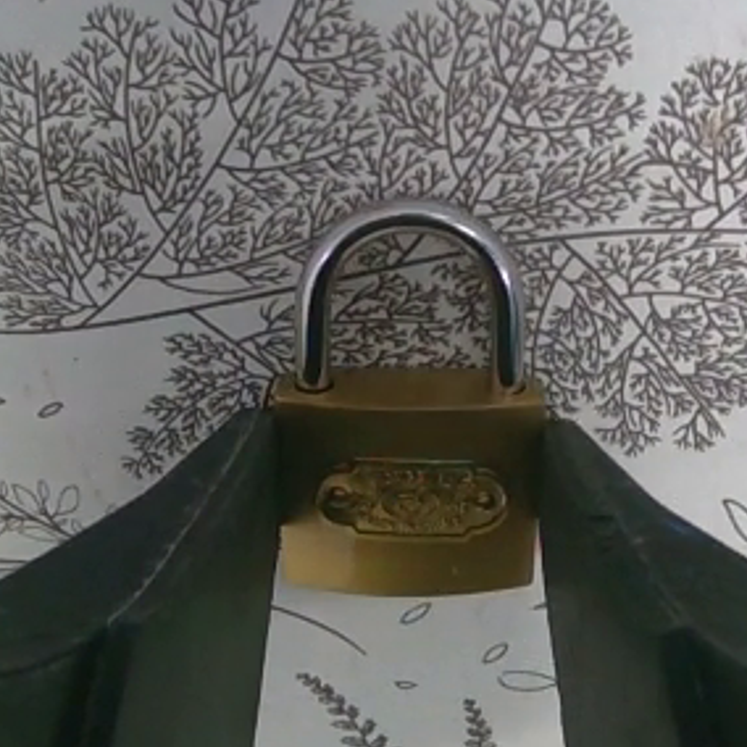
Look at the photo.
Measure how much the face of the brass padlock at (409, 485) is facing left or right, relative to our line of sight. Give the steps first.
Normal (right, down, forward): (-0.04, 0.35, -0.94)
Result: 0°.

